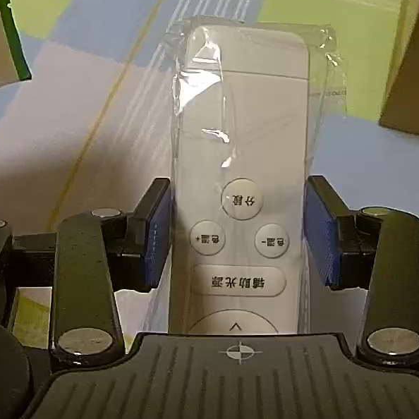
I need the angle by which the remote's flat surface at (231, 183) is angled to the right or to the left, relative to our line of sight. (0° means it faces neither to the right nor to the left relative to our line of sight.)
0 degrees
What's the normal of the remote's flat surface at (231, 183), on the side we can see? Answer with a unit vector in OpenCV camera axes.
x=-0.05, y=0.01, z=-1.00
